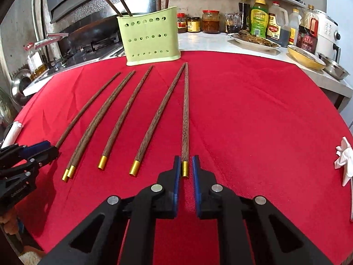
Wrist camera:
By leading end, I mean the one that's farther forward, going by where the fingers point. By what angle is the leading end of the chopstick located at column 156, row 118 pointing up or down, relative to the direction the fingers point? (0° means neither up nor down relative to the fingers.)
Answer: up by 32°
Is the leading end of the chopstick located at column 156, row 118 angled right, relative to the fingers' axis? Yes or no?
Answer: yes
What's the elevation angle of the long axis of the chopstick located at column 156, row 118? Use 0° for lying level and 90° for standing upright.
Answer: 0°
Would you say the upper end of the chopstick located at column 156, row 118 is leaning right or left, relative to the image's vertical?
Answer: right
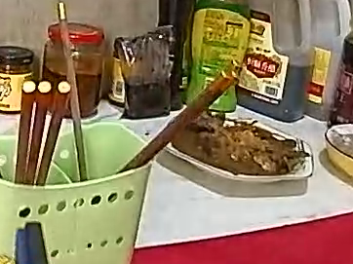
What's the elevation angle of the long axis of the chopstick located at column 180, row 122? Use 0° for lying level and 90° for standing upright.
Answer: 55°
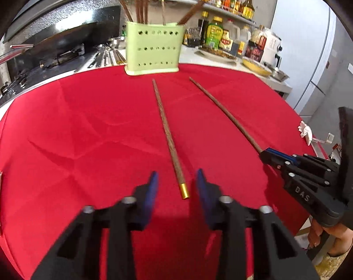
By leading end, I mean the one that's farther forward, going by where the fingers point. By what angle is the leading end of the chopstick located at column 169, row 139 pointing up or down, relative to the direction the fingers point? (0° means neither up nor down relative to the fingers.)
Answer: up by 36°
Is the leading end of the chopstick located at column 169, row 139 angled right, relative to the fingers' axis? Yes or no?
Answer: no
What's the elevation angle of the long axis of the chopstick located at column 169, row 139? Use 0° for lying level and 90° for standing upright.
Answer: 1°
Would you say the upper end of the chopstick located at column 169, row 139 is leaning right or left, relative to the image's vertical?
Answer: left
